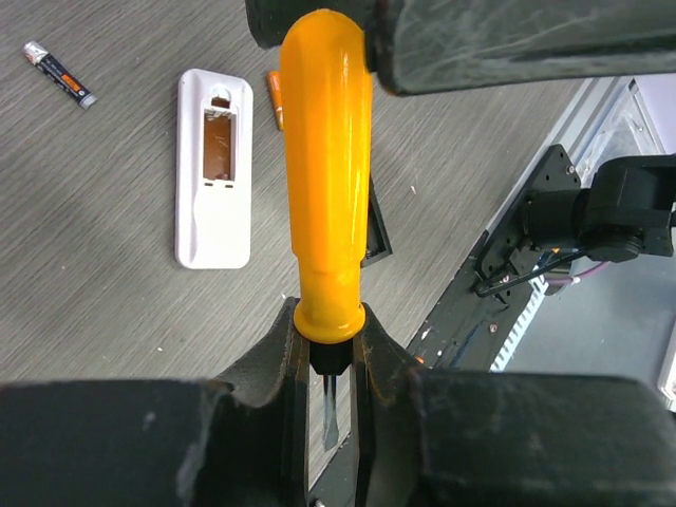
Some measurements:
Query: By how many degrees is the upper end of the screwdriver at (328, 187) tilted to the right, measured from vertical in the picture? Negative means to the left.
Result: 0
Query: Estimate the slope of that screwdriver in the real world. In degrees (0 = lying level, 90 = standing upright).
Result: 25 degrees.
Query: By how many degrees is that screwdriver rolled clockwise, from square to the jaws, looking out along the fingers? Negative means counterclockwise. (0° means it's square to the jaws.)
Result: 0
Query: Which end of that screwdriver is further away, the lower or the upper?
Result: Lower.
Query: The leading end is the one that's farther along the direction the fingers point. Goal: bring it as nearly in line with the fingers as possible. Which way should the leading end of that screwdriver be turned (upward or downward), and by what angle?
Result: Turn it down by 71 degrees.
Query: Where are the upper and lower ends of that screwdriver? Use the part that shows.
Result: (327, 9) and (328, 345)
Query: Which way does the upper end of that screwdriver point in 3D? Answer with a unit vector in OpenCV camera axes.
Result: [0.01, -0.86, -0.51]
